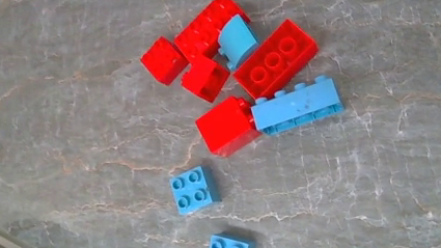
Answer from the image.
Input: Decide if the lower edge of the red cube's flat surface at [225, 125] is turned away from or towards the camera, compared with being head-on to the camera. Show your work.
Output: Normal (right, down, forward): (-0.40, -0.14, -0.90)
Result: Towards the camera
